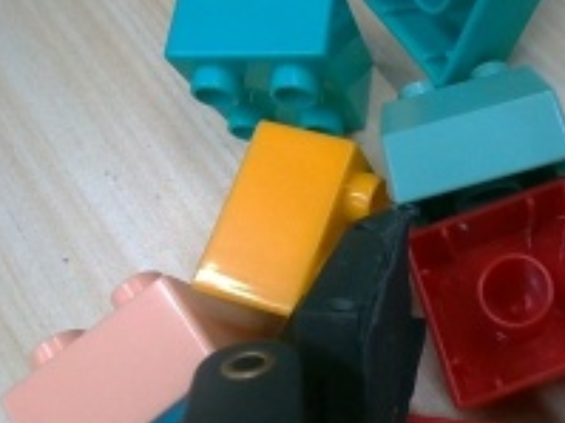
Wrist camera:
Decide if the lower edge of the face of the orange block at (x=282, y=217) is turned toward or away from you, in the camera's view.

Toward

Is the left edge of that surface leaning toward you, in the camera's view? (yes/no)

No

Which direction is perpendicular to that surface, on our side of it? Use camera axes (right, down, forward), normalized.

x=-0.35, y=-0.30, z=-0.89

